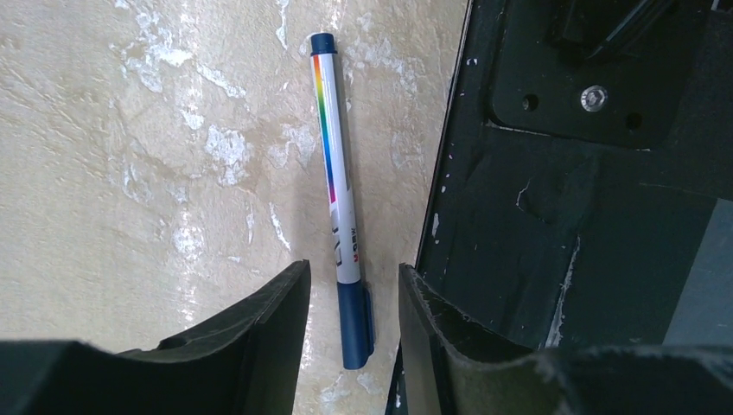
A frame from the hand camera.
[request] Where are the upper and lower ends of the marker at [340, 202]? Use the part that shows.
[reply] [321, 33] and [360, 368]
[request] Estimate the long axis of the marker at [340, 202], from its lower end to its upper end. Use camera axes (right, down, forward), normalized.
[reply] x=-0.10, y=-0.98, z=-0.18
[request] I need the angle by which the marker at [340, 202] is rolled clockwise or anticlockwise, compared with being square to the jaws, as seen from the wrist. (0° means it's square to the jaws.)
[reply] anticlockwise by 8°
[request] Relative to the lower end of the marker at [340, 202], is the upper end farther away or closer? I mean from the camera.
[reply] closer
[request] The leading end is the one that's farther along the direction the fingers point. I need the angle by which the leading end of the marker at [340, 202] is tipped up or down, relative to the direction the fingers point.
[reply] up by 53°
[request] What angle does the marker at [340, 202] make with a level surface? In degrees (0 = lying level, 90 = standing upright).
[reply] 0°
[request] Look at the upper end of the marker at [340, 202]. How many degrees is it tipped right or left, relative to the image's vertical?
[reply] left by 7°
